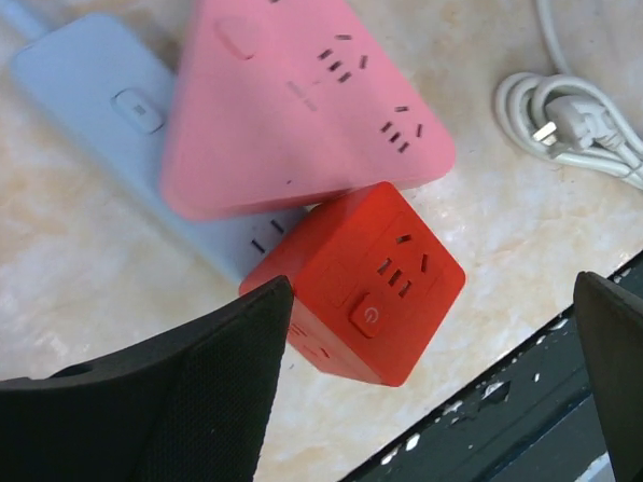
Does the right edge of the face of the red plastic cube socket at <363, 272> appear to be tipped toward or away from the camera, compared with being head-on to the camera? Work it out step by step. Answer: Normal (right, down, forward): [0.42, -0.11, -0.90]
Result: Away from the camera.
